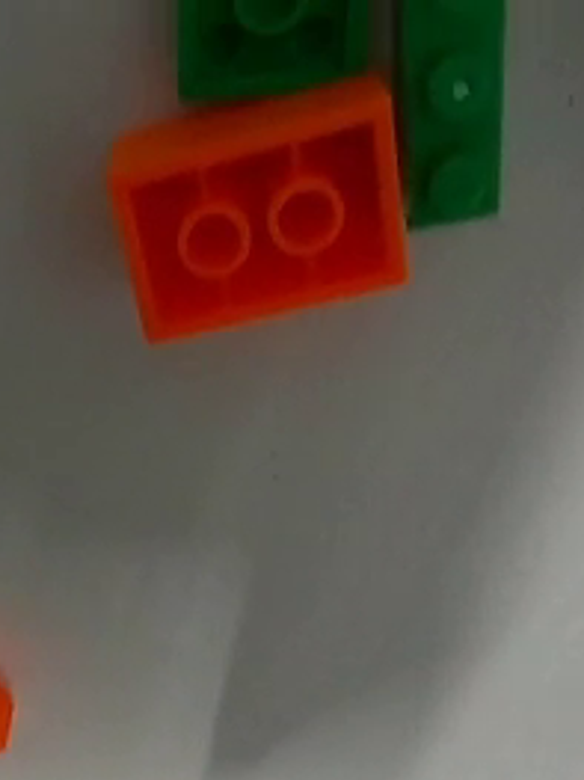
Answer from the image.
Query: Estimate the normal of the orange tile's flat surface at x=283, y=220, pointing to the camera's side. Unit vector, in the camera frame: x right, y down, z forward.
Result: (0.05, 0.33, -0.94)
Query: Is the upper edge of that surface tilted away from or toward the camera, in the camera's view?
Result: Toward the camera
